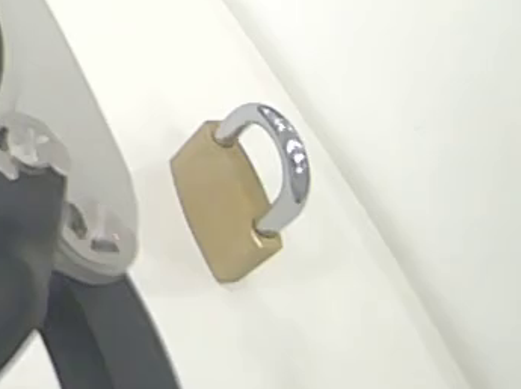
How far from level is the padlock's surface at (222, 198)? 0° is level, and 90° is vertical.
81 degrees
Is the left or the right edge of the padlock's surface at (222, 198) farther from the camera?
the left edge
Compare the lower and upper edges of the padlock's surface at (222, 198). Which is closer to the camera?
the upper edge
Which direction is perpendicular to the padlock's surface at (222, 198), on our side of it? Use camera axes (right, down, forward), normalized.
x=-0.75, y=0.12, z=-0.65
